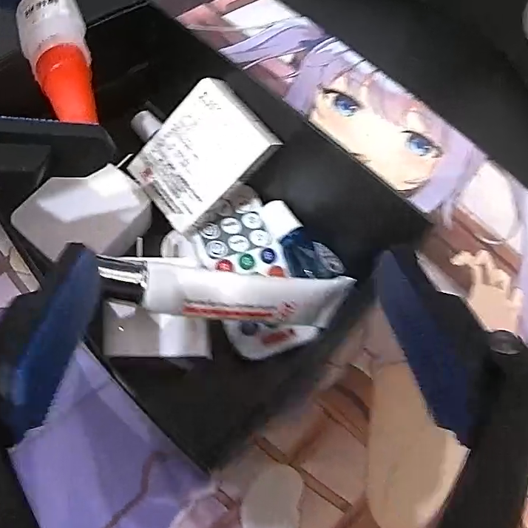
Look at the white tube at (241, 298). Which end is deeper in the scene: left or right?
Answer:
right
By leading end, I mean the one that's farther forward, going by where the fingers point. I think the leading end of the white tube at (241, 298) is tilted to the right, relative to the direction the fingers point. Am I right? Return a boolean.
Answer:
true
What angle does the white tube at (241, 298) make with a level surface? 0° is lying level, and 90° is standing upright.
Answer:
15°
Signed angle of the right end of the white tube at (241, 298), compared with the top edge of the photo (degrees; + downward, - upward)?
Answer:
6
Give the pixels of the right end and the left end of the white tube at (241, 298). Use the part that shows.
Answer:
(353, 307) and (129, 283)
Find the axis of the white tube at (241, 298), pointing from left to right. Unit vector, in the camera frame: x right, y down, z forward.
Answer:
x=0.90, y=0.12, z=0.43
